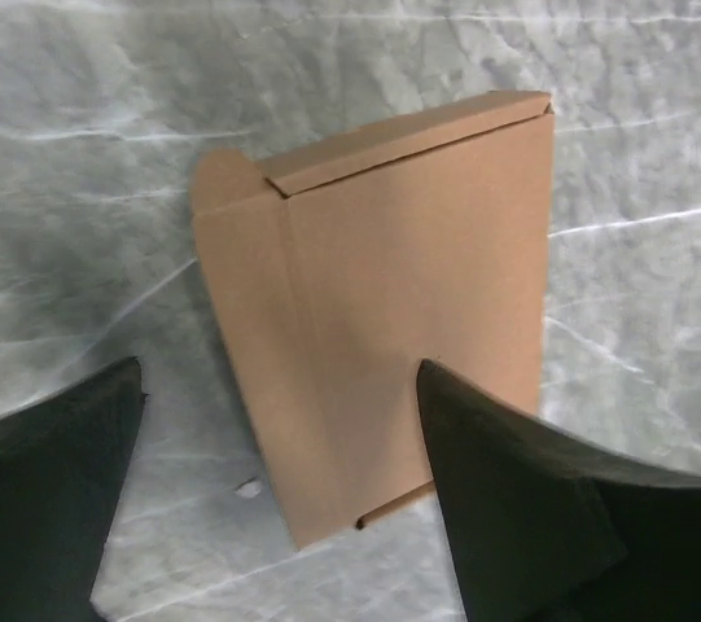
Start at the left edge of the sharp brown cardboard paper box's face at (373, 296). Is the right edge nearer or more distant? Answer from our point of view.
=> more distant
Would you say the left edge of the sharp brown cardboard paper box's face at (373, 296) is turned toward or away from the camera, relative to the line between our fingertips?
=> toward
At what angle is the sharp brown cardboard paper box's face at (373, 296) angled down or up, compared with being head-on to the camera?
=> 25° down
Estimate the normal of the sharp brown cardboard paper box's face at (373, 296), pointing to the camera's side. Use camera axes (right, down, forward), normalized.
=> x=0.44, y=0.40, z=-0.80
